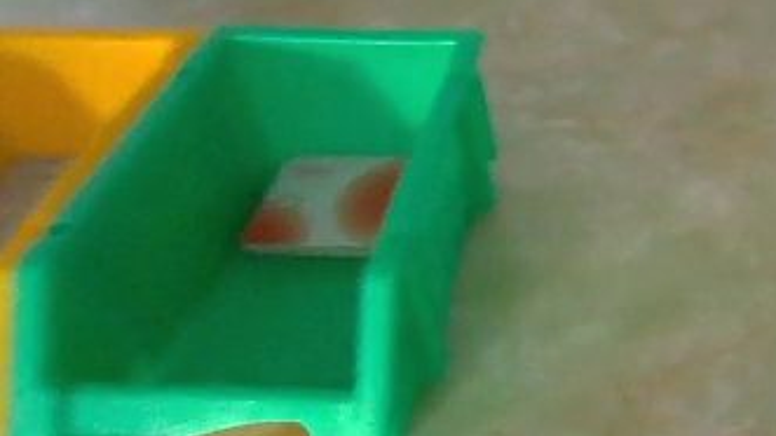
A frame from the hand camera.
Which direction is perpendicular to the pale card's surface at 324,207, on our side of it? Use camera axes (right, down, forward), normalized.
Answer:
x=-0.27, y=-0.65, z=-0.71
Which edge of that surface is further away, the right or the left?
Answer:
the left edge
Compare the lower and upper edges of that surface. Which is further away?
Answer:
the upper edge
